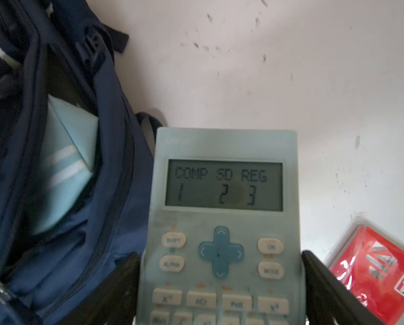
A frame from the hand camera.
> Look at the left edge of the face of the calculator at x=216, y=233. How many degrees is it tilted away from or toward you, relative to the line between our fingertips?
away by 3°
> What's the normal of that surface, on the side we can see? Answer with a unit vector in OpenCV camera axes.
(-0.13, -0.16, -0.98)
